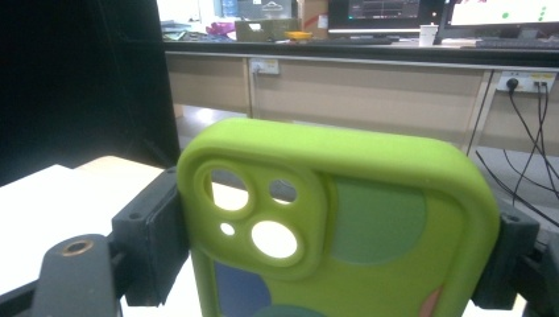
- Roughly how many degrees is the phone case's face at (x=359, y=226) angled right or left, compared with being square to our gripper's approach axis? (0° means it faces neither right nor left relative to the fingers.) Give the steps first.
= Normal (right, down, forward): [-0.25, 0.37, -0.90]
Fingers: [-0.01, -0.31, 0.95]
Result: left by 15 degrees
